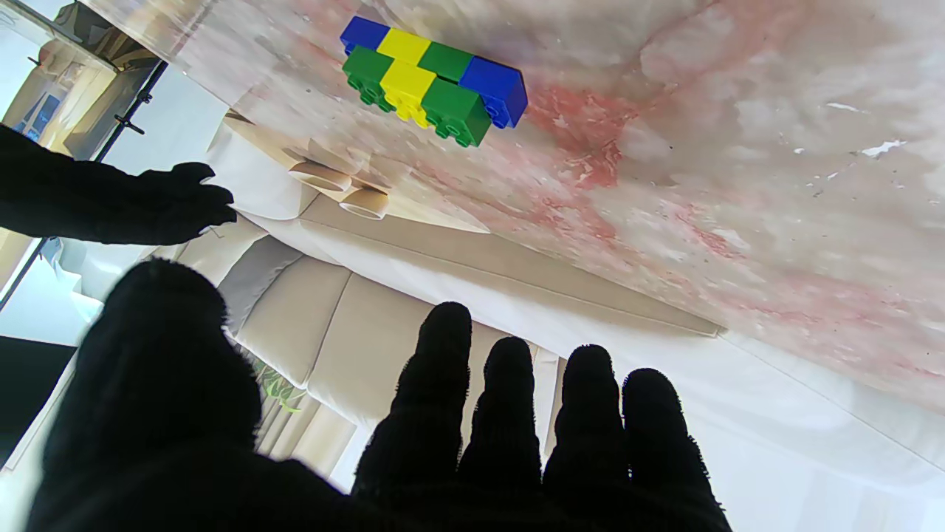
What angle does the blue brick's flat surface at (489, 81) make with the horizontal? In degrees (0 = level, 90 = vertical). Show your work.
Normal (right, down, forward): (-0.23, -0.19, -0.95)
Up: (-0.47, 0.87, -0.13)
Result: 86°
